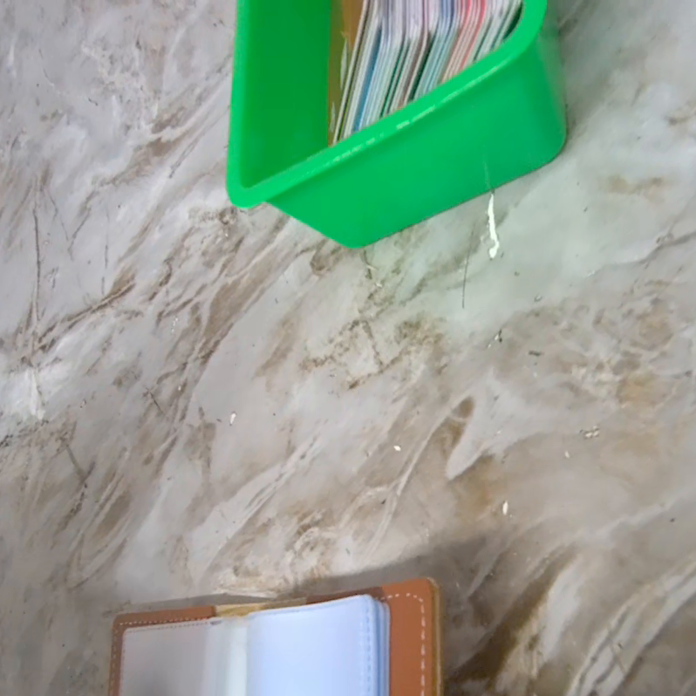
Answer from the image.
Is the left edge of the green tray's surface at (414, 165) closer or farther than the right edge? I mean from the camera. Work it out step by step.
Normal (right, down, forward): (0.11, 0.95, -0.29)
Result: closer
